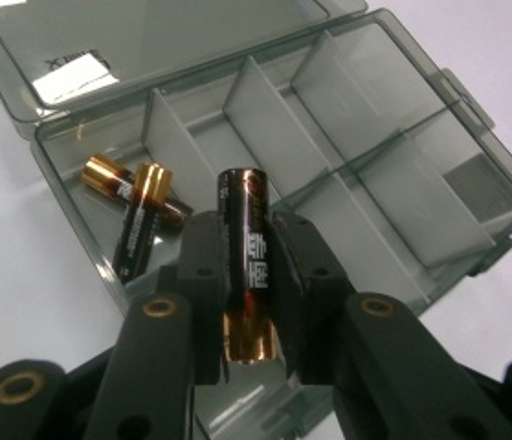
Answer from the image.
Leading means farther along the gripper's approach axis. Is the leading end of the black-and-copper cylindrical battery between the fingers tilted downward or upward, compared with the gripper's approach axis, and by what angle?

upward by 51 degrees

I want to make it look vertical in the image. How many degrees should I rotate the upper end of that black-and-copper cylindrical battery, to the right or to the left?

turn it to the right by 2 degrees

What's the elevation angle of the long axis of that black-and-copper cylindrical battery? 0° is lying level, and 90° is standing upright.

1 degree

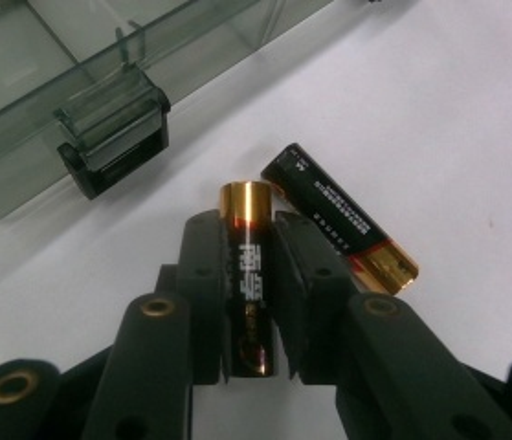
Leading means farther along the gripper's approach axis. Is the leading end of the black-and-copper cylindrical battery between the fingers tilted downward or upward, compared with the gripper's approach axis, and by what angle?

upward by 64 degrees

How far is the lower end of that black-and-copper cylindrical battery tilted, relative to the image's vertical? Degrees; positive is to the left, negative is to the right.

-3

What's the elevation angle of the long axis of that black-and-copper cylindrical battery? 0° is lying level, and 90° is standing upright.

4 degrees

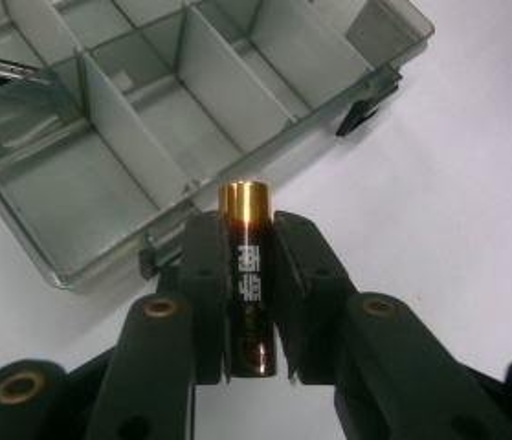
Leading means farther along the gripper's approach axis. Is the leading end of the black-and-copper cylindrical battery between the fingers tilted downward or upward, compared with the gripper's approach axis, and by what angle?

upward by 58 degrees

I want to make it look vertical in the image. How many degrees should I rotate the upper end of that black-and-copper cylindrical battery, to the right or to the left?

0 degrees

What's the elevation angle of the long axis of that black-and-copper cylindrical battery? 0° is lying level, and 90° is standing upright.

5 degrees

